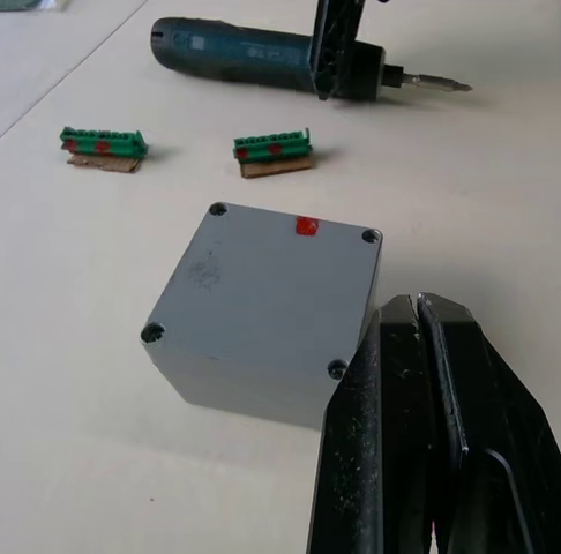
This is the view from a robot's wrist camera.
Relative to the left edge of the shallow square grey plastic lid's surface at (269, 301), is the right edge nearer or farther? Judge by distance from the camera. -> nearer
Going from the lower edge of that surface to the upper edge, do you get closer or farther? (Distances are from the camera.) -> farther
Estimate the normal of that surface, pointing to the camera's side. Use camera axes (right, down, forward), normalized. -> (-0.15, -0.61, -0.78)
